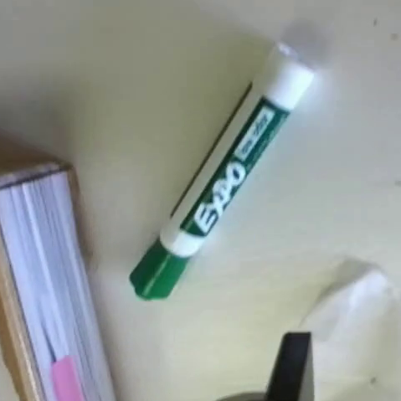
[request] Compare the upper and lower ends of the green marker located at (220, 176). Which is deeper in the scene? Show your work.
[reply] Ends: lower (141, 297); upper (299, 56)
Axis, upper to lower (right, down, forward): (-0.51, 0.78, 0.37)
Result: lower
